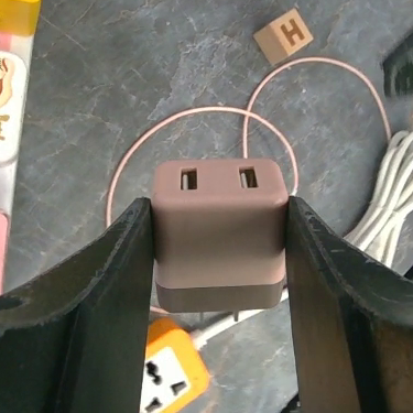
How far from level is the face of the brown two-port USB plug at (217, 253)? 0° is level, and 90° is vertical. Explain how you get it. Normal (right, down, forward): [0.02, 0.49, -0.87]
Up: [0.36, 0.01, -0.93]
Result: 35 degrees.
